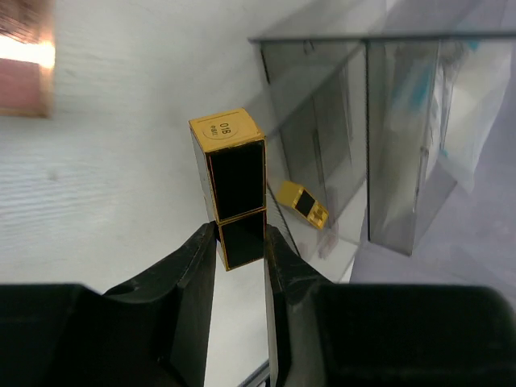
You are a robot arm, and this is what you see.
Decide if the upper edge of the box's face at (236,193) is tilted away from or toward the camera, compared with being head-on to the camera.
toward the camera
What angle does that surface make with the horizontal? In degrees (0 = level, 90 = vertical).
29°
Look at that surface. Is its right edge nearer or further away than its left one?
further away
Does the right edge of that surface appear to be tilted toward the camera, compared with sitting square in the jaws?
no
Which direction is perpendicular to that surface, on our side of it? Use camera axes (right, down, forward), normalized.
(0.42, 0.62, -0.67)
